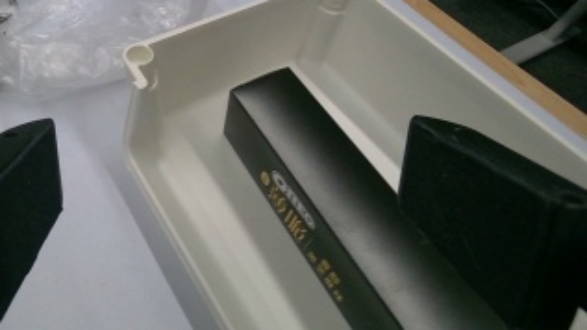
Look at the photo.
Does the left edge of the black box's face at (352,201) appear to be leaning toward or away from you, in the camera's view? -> Toward me.
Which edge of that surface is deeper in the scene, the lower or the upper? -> The upper edge.
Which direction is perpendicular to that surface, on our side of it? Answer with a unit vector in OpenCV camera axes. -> [0.23, -0.46, -0.86]
